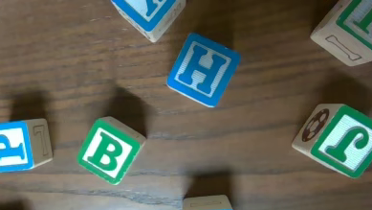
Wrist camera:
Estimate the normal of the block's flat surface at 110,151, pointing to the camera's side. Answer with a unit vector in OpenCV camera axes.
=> [0.01, 0.00, -1.00]
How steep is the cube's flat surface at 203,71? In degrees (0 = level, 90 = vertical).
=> 2 degrees
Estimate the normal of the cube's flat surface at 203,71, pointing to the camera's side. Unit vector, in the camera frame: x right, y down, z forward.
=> [0.00, -0.02, -1.00]
